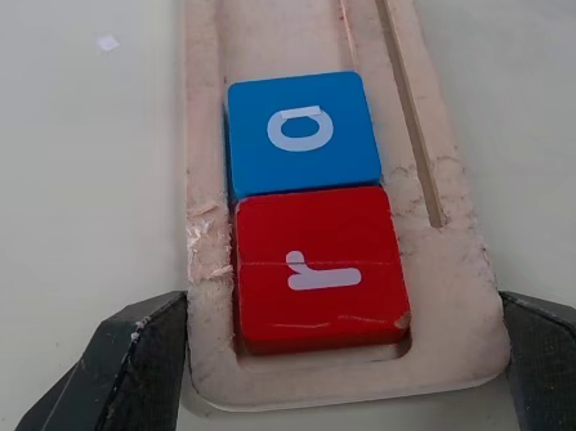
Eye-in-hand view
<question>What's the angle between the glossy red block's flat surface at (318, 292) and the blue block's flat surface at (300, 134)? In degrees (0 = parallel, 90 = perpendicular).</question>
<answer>1 deg</answer>
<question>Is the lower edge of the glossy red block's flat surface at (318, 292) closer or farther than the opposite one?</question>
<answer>Closer</answer>
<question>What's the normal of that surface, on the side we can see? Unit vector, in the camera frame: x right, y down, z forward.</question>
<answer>x=-0.06, y=-0.50, z=-0.87</answer>
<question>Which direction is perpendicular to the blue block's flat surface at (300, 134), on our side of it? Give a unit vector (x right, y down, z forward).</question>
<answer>x=-0.05, y=-0.49, z=-0.87</answer>
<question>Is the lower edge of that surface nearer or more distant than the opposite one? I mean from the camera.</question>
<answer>Nearer</answer>
